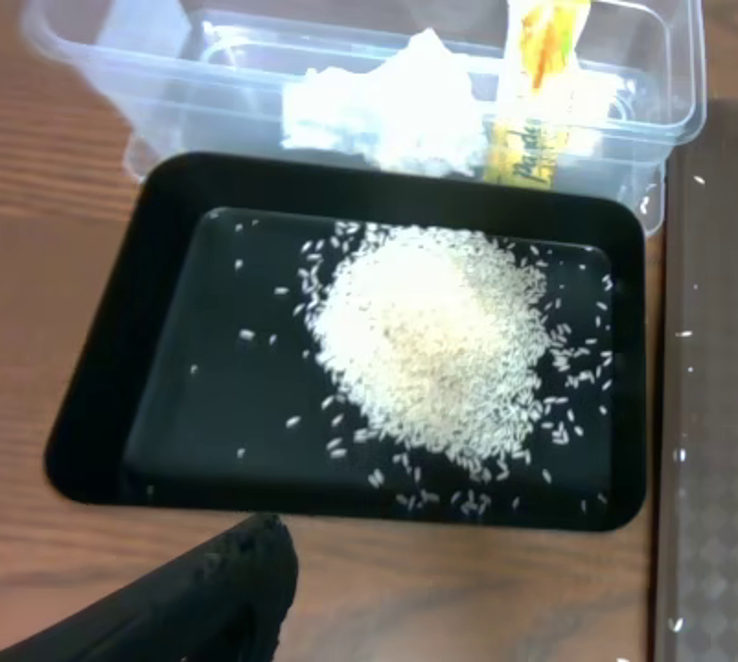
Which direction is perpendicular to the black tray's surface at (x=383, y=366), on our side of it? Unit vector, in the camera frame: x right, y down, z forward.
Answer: (-0.15, -0.36, -0.92)
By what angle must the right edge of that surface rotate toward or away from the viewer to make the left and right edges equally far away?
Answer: Turn it away from the viewer by 8 degrees.
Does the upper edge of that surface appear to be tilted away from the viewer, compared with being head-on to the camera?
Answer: Yes.
